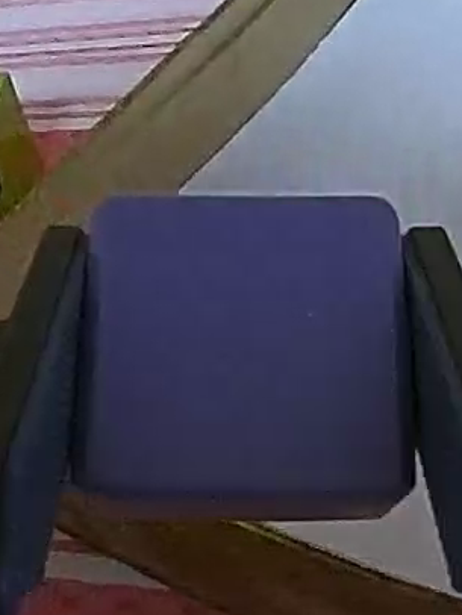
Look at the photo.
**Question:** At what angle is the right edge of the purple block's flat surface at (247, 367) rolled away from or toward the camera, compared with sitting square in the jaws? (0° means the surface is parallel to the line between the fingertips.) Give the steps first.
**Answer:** Normal (right, down, forward): (-0.02, -0.28, -0.96)
Line between the fingertips: (1.00, 0.00, 0.00)
Result: 1 degree toward the camera.

